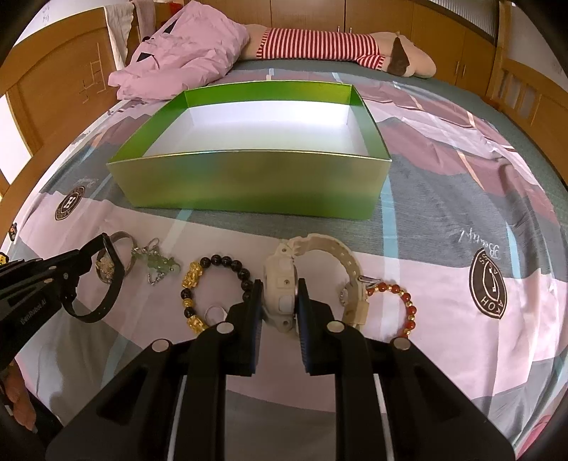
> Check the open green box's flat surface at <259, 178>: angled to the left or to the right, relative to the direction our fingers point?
left
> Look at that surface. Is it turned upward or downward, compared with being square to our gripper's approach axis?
down
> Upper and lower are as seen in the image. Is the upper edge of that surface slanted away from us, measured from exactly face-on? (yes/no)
no
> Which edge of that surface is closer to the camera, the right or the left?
right
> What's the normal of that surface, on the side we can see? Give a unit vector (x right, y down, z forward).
(-0.11, 0.82, -0.57)
